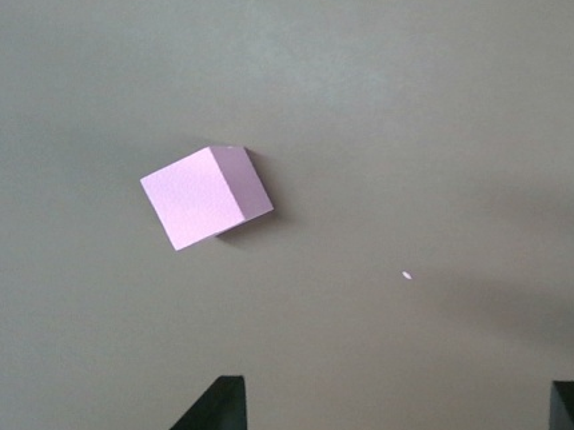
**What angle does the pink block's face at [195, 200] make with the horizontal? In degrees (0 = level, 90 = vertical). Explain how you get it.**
Normal (right, down, forward): x=-0.33, y=0.13, z=-0.94
Up: x=-0.32, y=0.15, z=-0.93
Result: 1 degree

